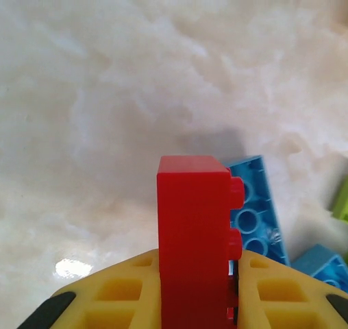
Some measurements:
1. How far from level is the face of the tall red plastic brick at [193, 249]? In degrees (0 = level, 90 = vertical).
9 degrees.
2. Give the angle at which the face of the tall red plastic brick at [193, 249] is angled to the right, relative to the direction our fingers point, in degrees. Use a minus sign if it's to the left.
5
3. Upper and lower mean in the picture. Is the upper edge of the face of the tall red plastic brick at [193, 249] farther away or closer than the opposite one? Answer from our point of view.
Closer.
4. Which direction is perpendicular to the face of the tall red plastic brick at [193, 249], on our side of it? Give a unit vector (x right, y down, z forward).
[-0.01, 0.18, -0.98]
